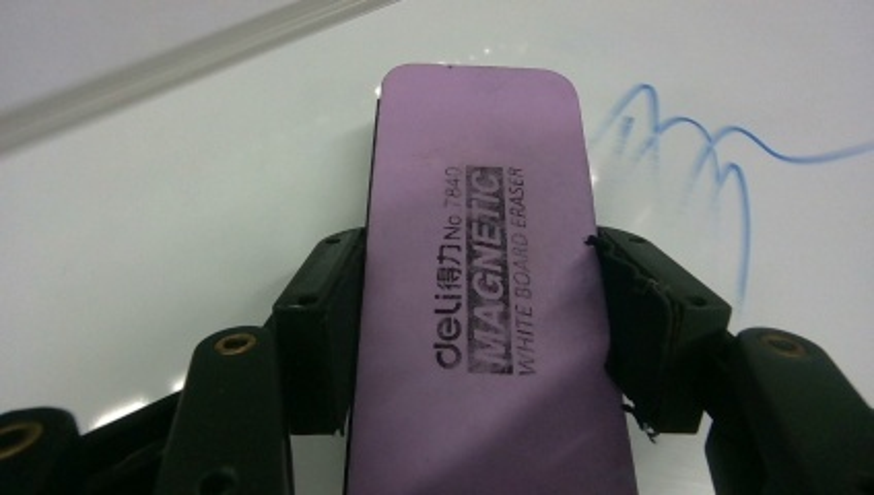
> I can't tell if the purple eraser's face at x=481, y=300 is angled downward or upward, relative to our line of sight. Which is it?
up
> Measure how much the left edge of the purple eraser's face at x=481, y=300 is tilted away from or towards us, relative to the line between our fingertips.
2 deg towards
